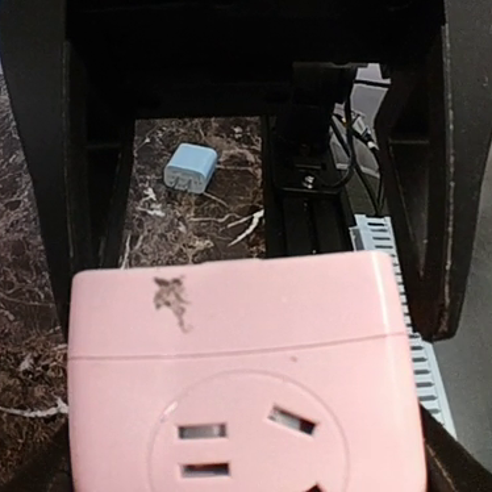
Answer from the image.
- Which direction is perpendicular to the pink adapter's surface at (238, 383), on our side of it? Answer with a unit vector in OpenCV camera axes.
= x=0.01, y=-0.35, z=-0.94
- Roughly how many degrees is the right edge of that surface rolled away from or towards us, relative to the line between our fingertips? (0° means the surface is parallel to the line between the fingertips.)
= Away from us by 2°
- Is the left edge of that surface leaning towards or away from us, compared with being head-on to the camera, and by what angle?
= 0°
